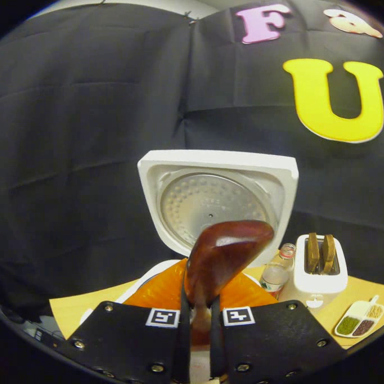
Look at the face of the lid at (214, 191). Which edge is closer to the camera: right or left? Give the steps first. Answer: Normal (right, down, forward): (-0.41, 0.53, -0.75)
Result: The right edge.
